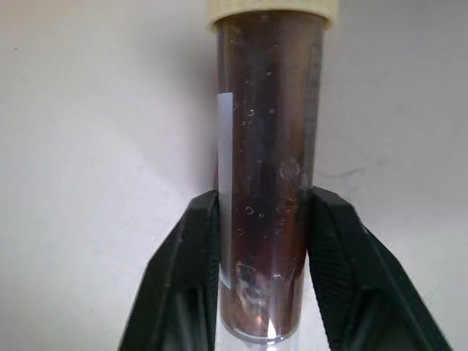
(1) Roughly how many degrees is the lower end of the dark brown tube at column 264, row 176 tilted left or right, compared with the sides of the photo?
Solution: 2° left.
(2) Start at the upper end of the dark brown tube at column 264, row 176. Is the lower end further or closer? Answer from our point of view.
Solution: Further.
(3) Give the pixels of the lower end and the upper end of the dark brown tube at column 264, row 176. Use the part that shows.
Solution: column 259, row 342 and column 268, row 11
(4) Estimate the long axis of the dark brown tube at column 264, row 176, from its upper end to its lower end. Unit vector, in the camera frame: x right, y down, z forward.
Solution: [0.00, 0.96, 0.29]
